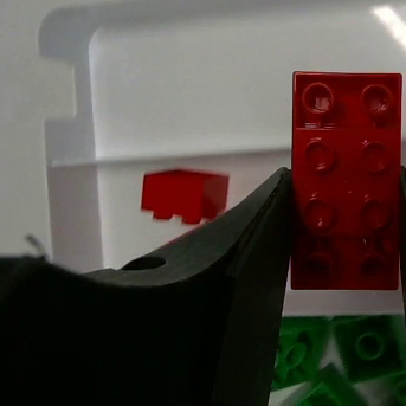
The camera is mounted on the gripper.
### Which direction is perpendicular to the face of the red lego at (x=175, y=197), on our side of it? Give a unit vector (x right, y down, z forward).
[-0.46, 0.13, -0.88]

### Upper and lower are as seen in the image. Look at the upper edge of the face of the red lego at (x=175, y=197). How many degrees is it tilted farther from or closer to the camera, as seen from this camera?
Closer by 8 degrees

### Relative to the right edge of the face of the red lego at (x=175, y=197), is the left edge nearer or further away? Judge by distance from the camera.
Further away

